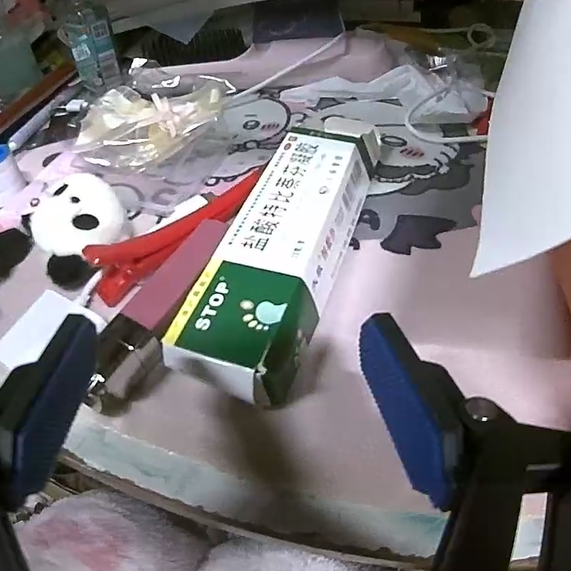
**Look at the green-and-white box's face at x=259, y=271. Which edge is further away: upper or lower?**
the upper edge

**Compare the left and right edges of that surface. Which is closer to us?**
the right edge

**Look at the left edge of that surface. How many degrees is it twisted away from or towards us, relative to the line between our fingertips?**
11 deg away from us

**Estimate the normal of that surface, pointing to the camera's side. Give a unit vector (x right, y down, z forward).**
x=-0.10, y=-0.63, z=-0.77

